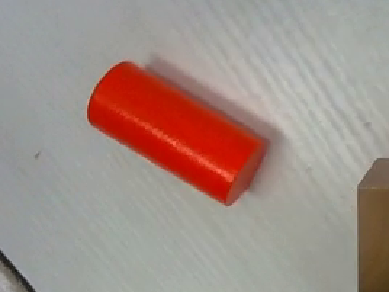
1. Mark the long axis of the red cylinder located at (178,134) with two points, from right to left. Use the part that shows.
(252,177) and (96,86)
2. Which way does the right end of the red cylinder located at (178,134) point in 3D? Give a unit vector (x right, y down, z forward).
[0.83, 0.49, -0.27]
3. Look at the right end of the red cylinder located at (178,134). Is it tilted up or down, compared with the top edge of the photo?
down
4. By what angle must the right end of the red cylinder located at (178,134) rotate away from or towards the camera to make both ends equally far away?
turn it away from the camera by 18°
